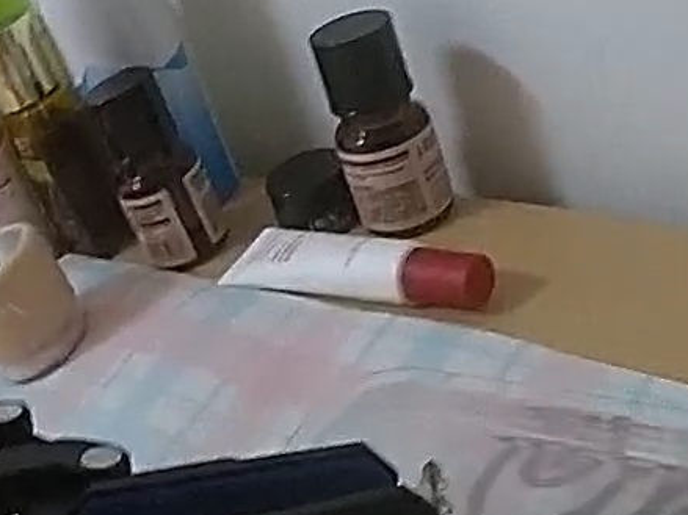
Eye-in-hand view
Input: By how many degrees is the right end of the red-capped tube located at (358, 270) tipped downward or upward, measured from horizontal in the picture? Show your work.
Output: Ends: right (495, 288); left (222, 256)
Result: Down by 7°
